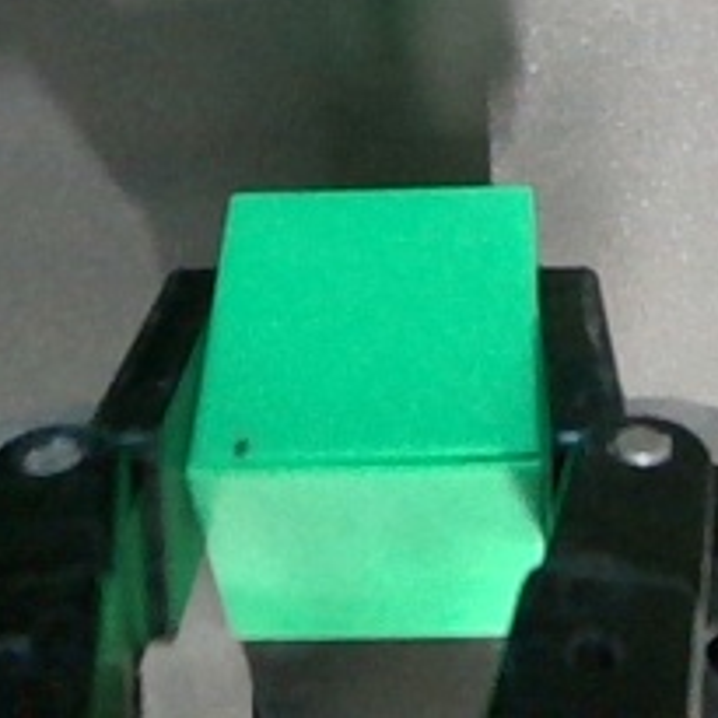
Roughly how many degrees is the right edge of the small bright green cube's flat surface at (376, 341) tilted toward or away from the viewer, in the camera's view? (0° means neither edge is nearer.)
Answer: 6 deg toward
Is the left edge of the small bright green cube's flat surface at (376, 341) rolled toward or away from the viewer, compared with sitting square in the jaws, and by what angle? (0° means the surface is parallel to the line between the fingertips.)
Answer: 1 deg away
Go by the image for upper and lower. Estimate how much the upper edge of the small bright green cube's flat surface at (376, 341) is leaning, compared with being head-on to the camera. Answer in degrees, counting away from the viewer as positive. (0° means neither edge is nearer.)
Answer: 39
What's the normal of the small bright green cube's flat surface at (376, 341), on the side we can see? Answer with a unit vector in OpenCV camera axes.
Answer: (-0.09, -0.62, -0.78)
